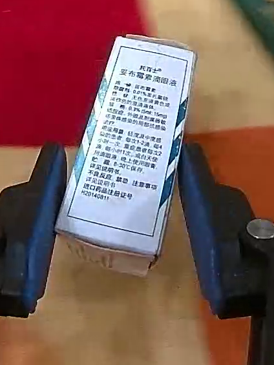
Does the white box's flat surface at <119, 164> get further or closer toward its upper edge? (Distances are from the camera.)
Further
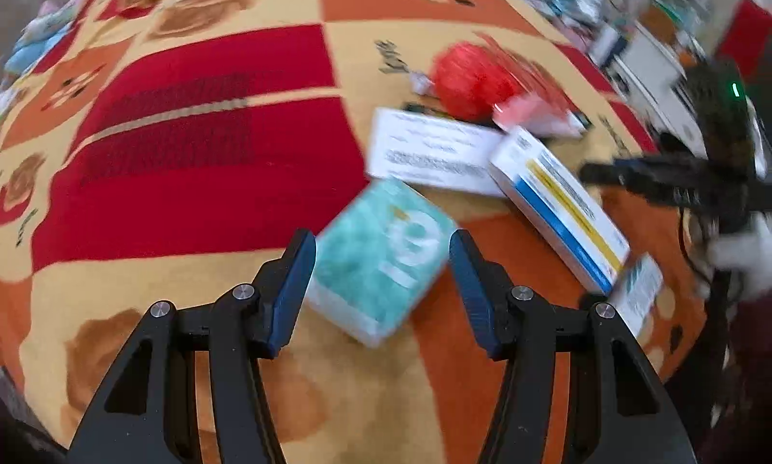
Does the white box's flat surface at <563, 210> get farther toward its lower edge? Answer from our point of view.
No
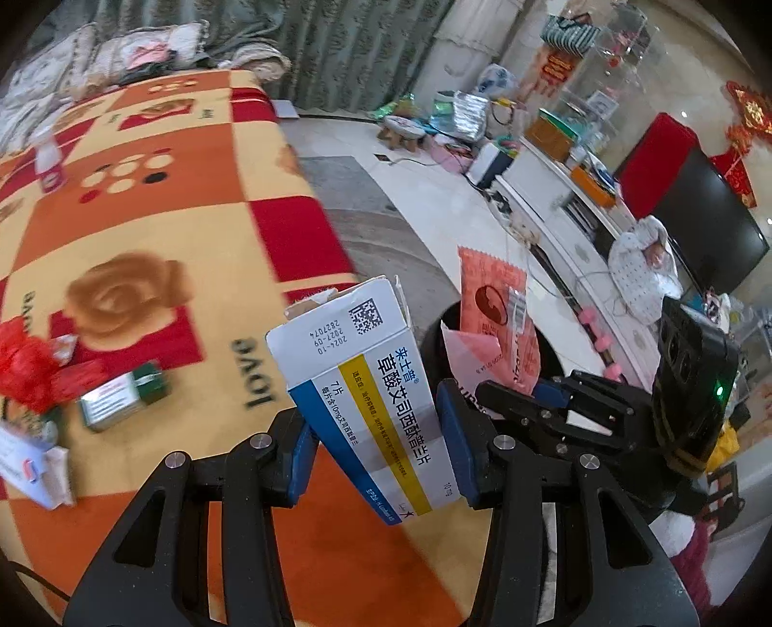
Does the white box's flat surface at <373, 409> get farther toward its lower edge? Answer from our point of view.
Yes
